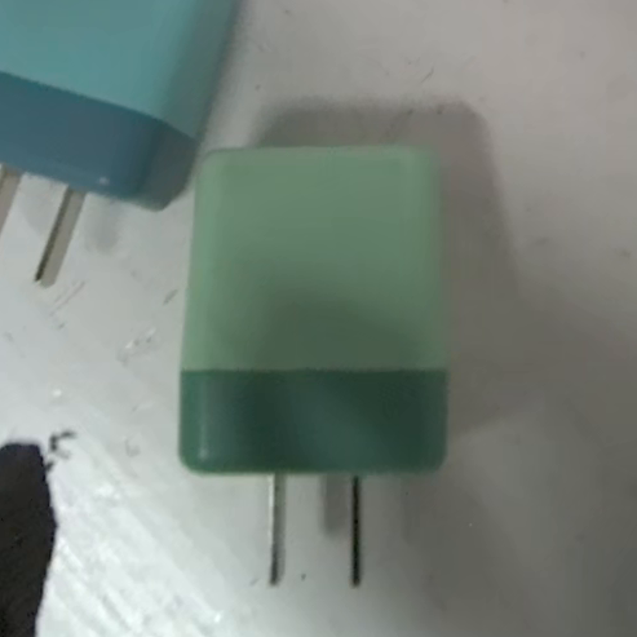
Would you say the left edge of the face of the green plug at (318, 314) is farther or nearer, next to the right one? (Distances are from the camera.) farther
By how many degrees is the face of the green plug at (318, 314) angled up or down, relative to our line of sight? 0 degrees
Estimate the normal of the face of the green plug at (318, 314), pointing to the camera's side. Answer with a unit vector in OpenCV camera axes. (-0.14, 0.00, -0.99)
